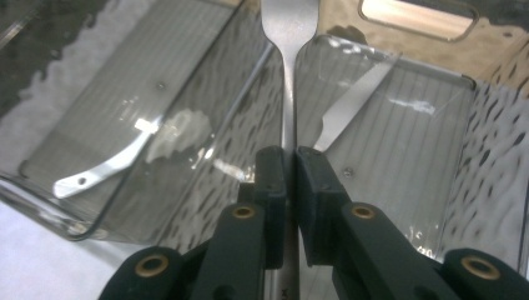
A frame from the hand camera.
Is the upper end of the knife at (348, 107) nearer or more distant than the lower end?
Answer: more distant
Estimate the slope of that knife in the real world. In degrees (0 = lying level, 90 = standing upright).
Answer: 0°
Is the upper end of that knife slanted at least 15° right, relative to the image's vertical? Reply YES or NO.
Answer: YES
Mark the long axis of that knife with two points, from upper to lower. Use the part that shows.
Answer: (386, 60) and (314, 148)
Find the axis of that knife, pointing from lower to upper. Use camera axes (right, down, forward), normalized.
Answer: x=0.64, y=-0.73, z=0.24
